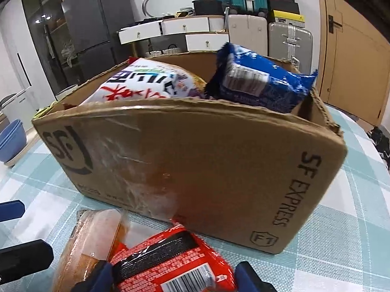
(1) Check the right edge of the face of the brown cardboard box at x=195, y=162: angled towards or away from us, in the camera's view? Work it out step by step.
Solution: Normal (right, down, forward): (-0.33, 0.57, -0.75)
Result: Towards us.
